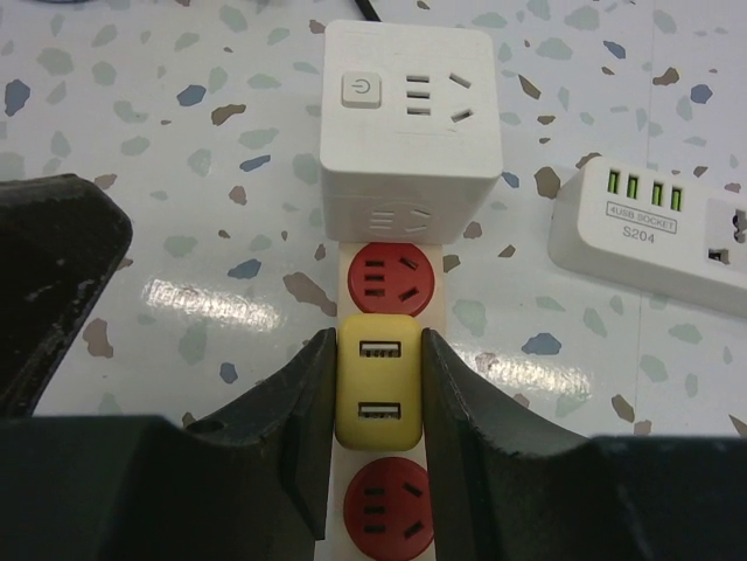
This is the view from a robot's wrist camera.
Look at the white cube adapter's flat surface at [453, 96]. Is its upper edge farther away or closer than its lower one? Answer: farther away
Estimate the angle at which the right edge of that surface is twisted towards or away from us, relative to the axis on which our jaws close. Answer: away by 5°
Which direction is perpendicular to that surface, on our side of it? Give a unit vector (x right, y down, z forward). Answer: x=0.07, y=-0.29, z=-0.96
